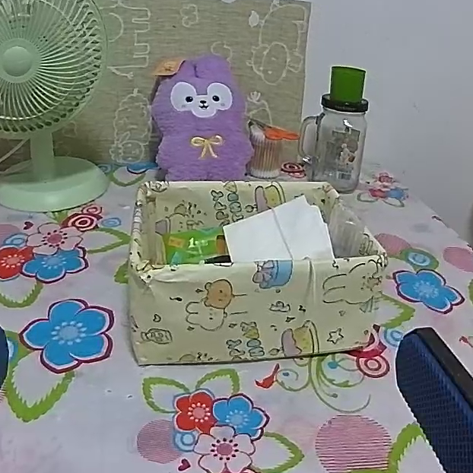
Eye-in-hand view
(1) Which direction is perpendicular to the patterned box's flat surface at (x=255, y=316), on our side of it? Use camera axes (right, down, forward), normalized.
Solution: (0.19, 0.50, -0.84)
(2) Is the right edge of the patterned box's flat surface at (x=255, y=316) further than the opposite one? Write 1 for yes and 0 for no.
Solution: 1
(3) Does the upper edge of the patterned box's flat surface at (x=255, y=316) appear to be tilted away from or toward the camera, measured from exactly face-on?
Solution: toward
